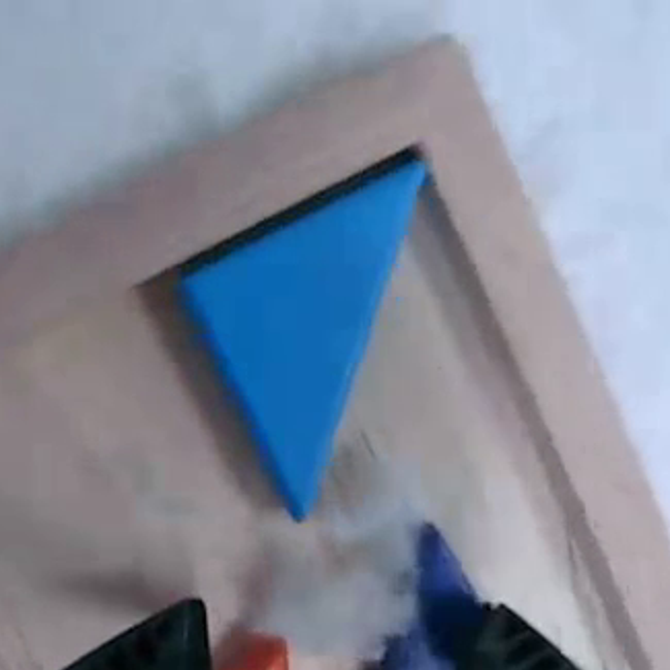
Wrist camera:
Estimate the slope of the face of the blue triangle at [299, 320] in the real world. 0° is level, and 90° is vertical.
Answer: 2°
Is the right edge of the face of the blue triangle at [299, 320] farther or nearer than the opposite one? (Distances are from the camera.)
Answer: farther
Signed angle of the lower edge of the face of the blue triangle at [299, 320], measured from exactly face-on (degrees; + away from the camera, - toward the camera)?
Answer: 2
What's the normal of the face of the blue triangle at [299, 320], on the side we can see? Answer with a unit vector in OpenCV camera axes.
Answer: x=0.23, y=0.05, z=-0.97
